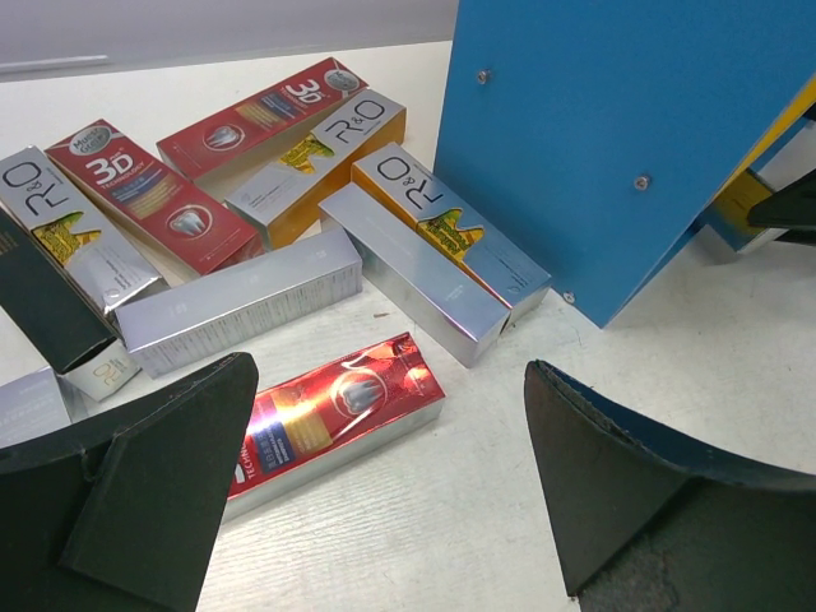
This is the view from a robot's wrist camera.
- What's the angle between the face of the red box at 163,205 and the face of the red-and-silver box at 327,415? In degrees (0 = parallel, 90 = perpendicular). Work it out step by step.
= Normal (right, down, forward): [0.05, -0.53, -0.85]
Other normal: [0.08, -0.51, -0.86]
Result: 2°
